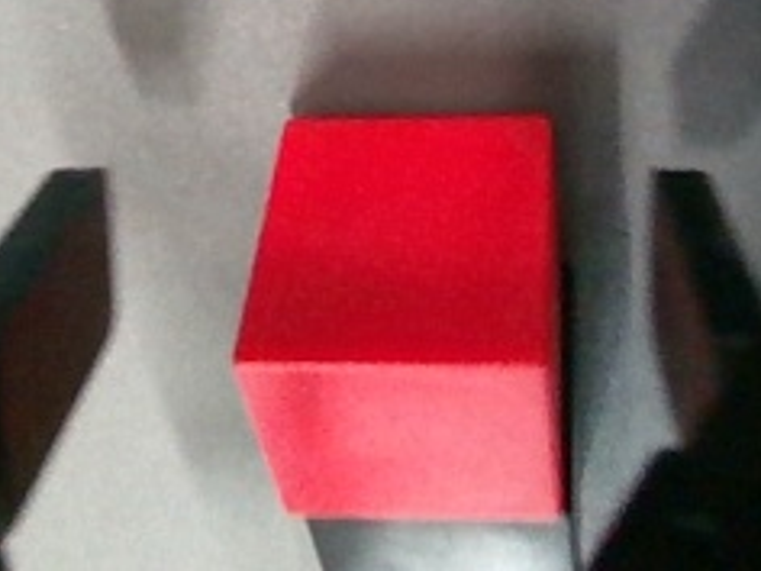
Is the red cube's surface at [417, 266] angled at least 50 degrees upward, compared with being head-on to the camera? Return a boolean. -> False
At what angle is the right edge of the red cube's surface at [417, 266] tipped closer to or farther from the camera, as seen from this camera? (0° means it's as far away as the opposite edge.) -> Closer by 7 degrees
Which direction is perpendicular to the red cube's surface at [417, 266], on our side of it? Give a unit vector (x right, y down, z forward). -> (-0.12, -0.53, -0.84)
